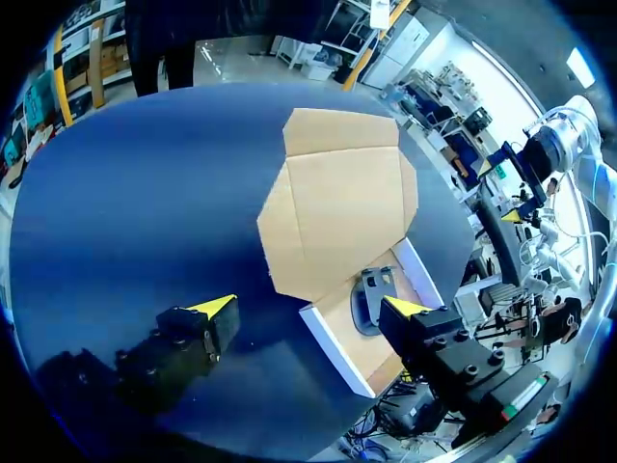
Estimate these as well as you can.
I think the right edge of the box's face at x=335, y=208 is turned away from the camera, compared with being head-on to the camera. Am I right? yep
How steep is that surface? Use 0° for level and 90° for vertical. 37°
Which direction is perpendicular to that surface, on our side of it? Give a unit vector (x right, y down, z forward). x=0.62, y=0.17, z=-0.77
